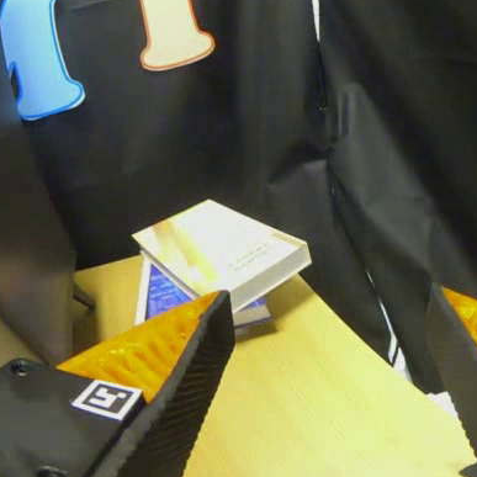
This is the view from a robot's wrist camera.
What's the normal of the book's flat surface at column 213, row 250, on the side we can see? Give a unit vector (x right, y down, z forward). (-0.25, -0.78, -0.58)
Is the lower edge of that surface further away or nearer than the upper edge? Nearer
